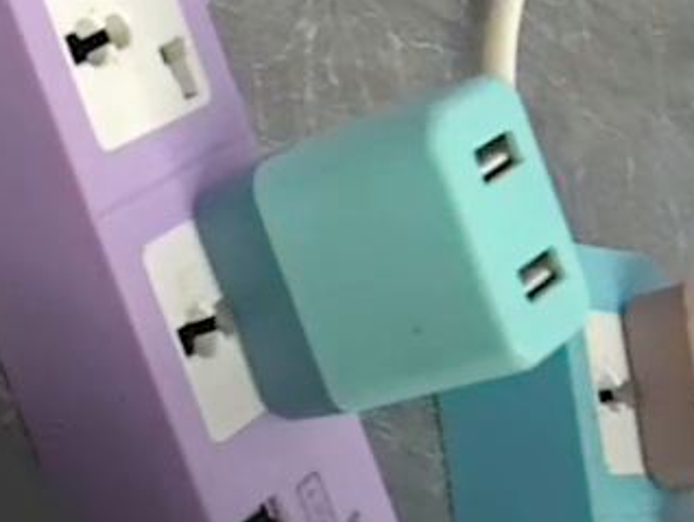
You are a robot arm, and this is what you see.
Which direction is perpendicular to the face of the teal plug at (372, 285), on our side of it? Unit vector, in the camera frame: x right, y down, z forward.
[-0.47, 0.31, -0.83]
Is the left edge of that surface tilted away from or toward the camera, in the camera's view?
Away.
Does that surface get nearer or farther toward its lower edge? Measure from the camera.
Farther.
